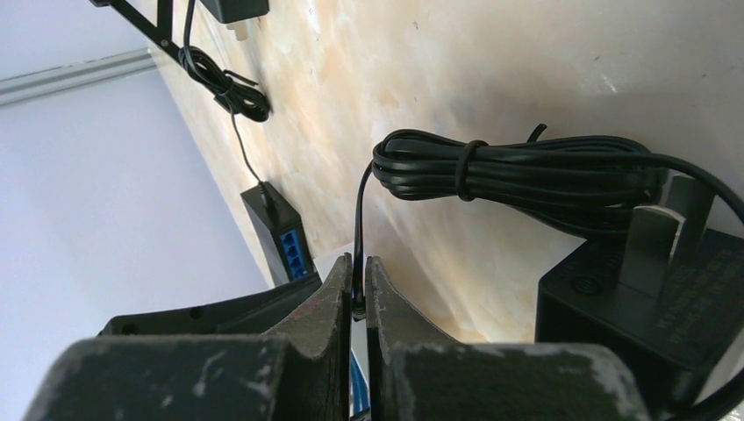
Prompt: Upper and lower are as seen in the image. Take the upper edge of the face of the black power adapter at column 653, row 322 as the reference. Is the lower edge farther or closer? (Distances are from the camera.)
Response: Closer

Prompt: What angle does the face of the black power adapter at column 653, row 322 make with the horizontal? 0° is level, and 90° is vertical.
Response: 84°

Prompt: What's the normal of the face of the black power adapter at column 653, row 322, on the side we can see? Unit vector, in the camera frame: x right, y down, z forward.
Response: [-0.26, -0.80, -0.54]

